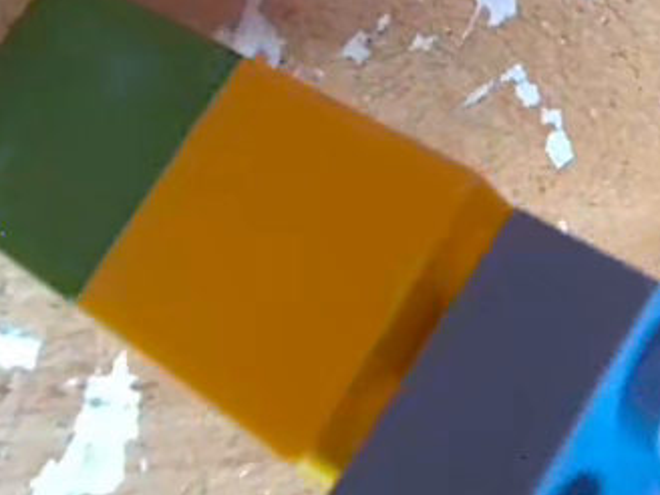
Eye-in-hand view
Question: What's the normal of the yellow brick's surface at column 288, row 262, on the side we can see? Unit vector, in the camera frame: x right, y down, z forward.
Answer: (-0.50, -0.33, -0.80)

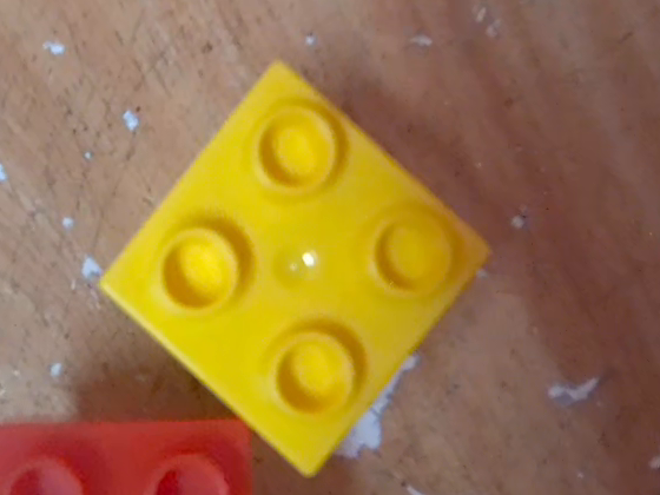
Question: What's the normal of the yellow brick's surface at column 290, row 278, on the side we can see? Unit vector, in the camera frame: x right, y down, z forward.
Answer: (0.23, -0.16, -0.96)

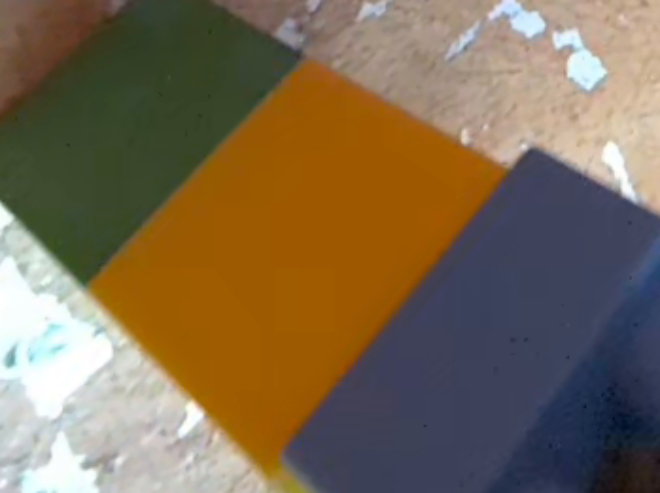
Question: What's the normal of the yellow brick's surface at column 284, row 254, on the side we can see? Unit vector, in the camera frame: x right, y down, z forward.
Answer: (-0.48, -0.51, -0.71)

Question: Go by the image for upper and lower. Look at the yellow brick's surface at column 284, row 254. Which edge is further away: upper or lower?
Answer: upper

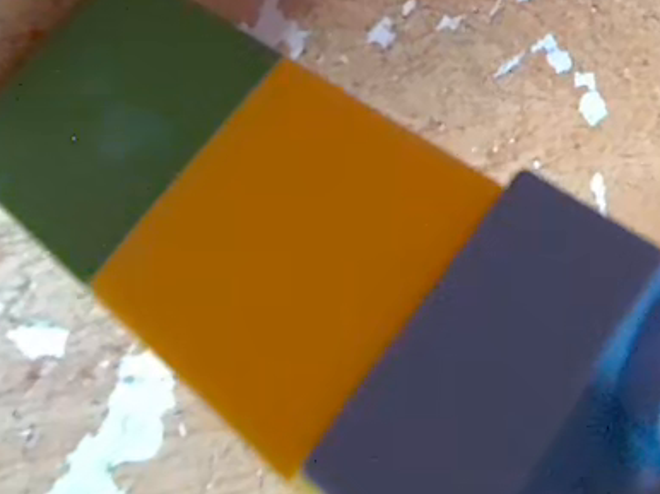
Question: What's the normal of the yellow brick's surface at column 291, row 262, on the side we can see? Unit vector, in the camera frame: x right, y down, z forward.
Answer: (-0.49, -0.41, -0.77)

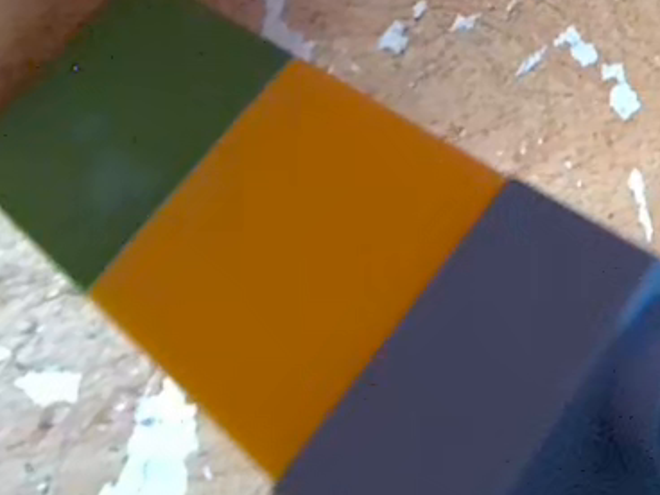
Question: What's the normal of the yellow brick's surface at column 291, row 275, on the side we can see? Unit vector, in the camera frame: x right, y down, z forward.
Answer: (-0.55, -0.47, -0.69)

